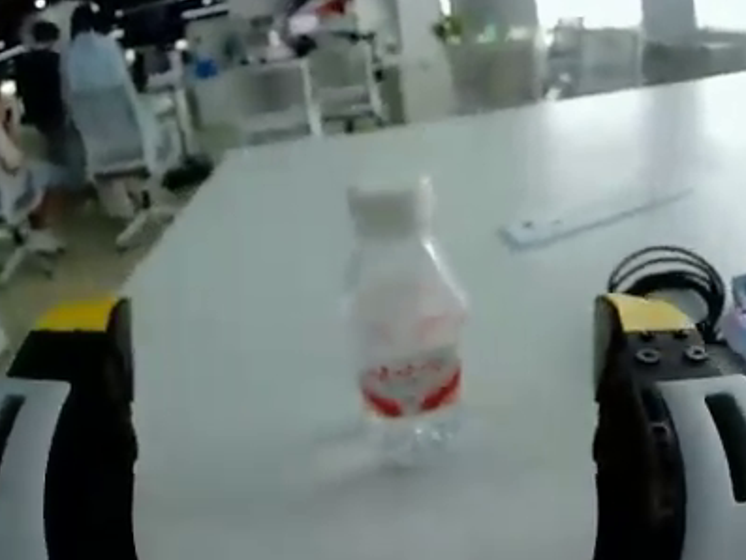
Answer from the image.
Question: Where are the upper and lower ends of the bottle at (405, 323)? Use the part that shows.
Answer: (386, 182) and (421, 462)

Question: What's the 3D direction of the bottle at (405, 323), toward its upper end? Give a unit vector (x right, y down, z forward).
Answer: (-0.14, -0.90, -0.41)

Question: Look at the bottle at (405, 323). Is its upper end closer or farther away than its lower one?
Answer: closer

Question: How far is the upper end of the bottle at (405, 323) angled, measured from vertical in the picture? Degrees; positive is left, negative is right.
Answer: 7

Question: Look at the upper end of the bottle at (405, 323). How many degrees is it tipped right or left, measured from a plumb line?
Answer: 1 degree left

